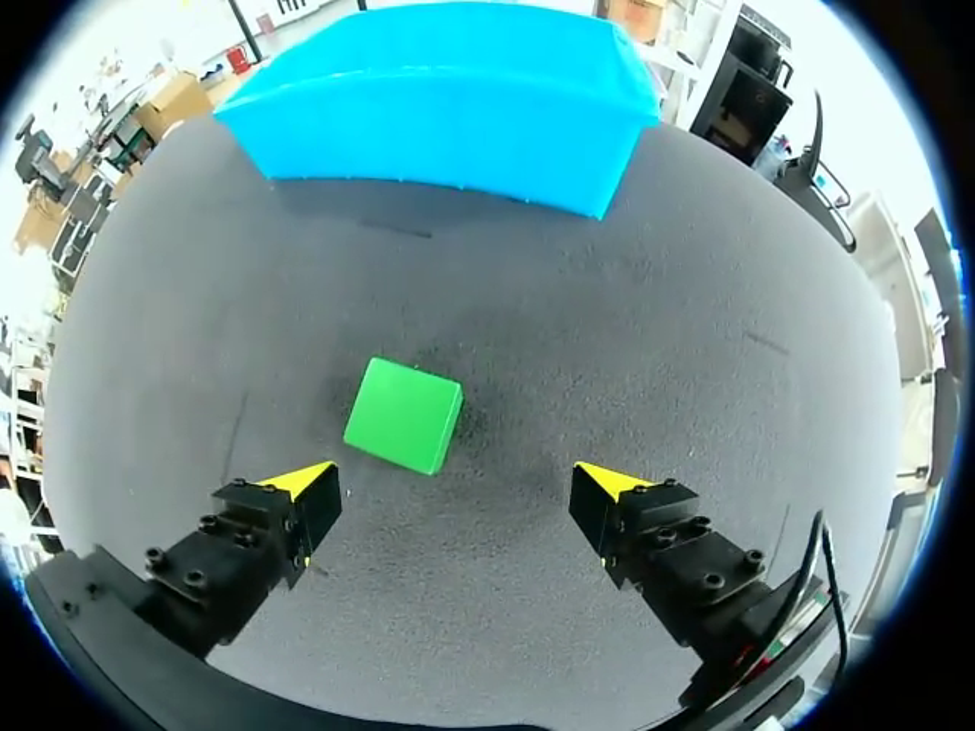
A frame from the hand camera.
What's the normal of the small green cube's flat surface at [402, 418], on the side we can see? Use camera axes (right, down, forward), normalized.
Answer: (0.10, -0.18, -0.98)
